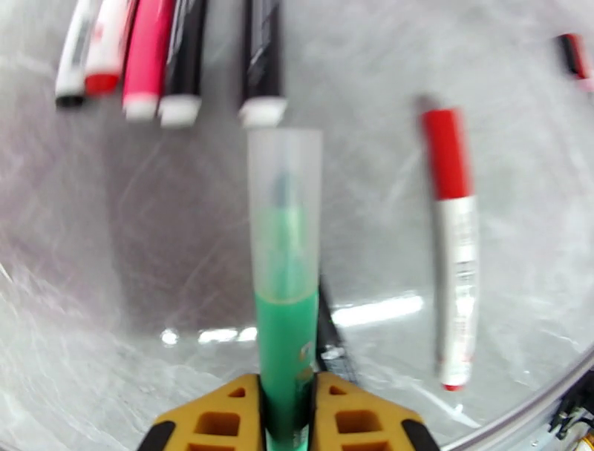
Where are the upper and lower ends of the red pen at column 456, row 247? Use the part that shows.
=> column 436, row 105 and column 451, row 390
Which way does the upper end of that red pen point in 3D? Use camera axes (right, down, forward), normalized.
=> [-0.20, -0.96, -0.18]
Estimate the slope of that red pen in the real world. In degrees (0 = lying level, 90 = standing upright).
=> 0°.
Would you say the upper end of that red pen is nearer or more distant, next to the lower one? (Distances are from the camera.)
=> Nearer.
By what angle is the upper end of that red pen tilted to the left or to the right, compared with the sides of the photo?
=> 3° left.
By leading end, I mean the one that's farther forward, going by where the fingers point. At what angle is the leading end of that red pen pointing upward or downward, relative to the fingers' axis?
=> 74° up.
